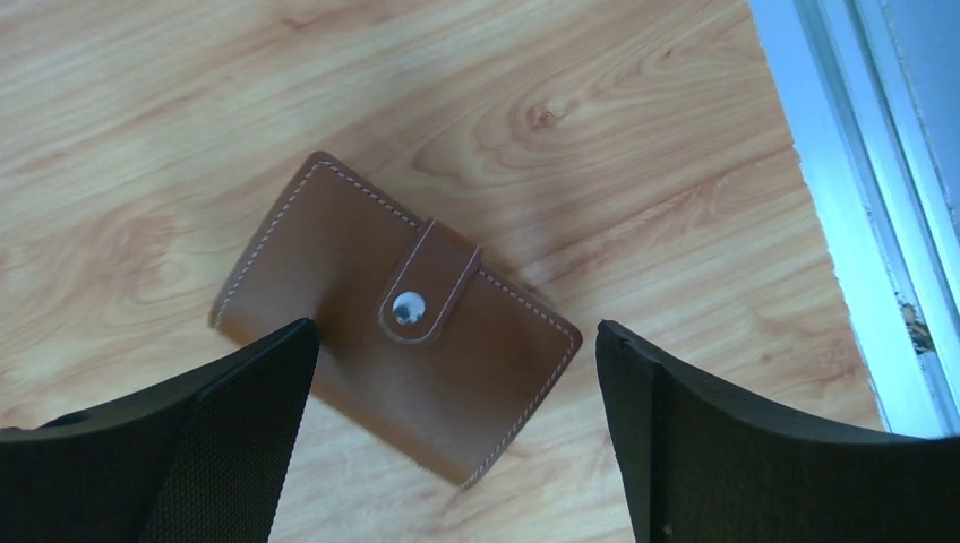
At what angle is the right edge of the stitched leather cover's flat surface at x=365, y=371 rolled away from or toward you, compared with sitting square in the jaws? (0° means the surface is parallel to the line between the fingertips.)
toward by 1°
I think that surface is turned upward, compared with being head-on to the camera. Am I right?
nope
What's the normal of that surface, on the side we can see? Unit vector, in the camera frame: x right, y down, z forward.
[-0.01, 0.12, -0.99]
